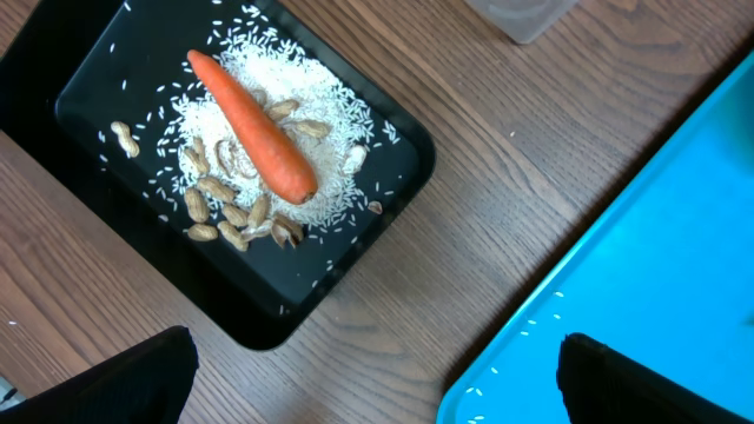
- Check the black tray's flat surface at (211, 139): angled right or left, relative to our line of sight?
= left
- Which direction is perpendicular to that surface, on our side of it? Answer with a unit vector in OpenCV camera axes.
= (-0.11, 0.08, -0.99)
